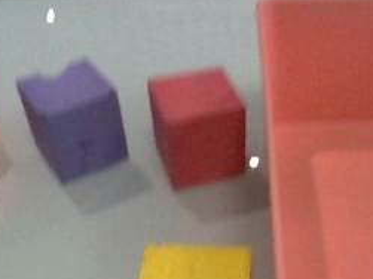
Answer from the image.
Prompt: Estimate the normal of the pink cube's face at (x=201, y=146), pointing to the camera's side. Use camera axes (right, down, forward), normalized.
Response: x=0.24, y=0.56, z=-0.79

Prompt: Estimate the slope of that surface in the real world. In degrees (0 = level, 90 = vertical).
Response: 89°

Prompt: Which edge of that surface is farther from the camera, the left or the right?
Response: the right edge

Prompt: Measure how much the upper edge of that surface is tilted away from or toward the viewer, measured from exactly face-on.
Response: toward the viewer by 36°

